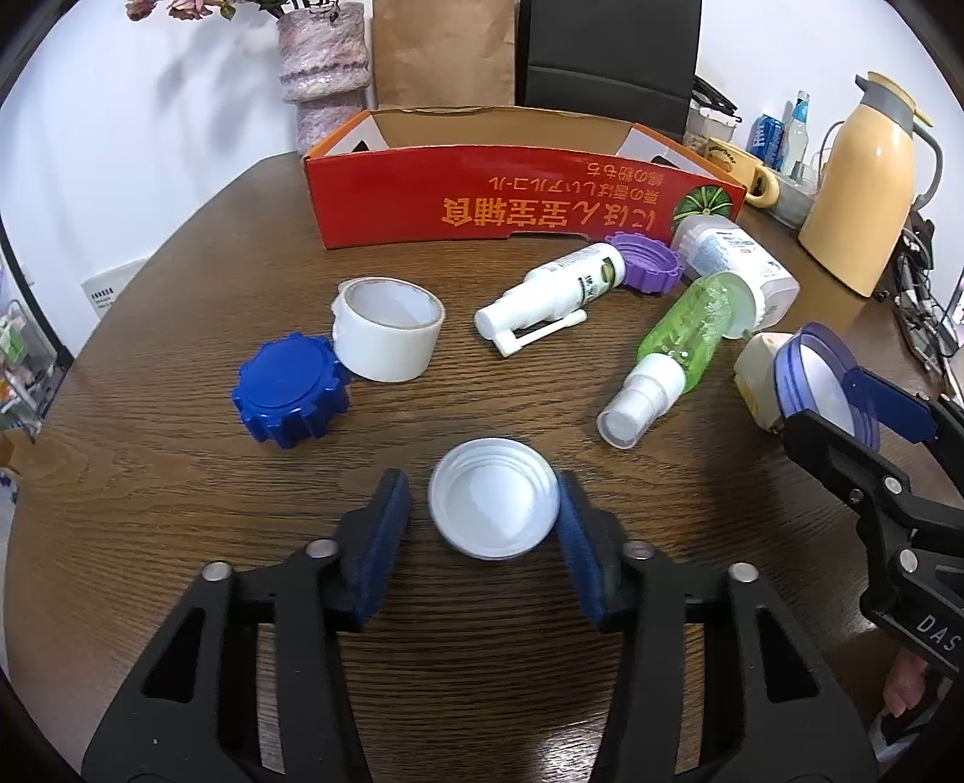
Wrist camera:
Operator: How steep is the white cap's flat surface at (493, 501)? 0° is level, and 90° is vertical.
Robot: 10°
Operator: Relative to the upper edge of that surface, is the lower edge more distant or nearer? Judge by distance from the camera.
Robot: nearer
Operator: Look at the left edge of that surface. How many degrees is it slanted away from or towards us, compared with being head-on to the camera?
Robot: towards us by 3°
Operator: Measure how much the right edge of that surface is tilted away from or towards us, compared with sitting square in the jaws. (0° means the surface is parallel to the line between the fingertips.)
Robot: 0°
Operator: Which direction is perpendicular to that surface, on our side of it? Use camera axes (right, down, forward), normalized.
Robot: x=0.02, y=-0.48, z=-0.87
